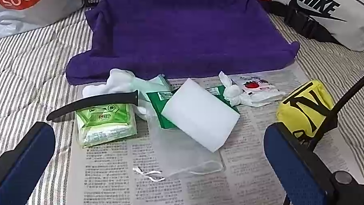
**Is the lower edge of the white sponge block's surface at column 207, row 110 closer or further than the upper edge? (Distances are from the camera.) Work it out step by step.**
Normal (right, down, forward): (0.22, -0.42, -0.88)
Result: Closer

